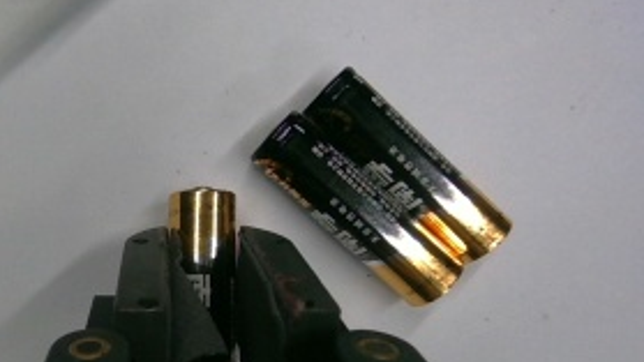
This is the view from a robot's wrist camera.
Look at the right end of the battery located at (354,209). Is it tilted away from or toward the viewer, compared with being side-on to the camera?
away

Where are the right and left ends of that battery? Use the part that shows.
(446,291) and (269,135)

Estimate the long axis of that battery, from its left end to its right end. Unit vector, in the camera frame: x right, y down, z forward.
(0.73, 0.67, 0.16)

